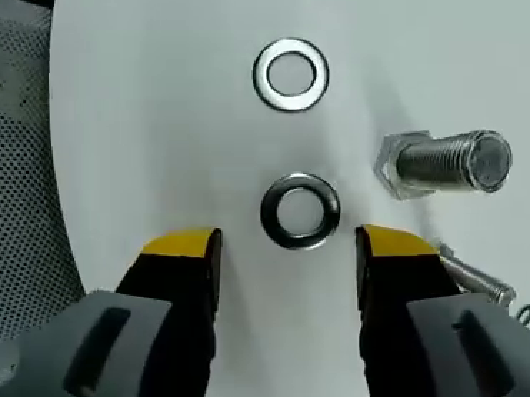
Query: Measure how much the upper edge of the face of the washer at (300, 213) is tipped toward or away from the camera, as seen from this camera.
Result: Toward by 10 degrees
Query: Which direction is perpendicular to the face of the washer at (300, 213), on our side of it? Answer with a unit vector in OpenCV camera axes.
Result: (-0.08, 0.12, -0.99)
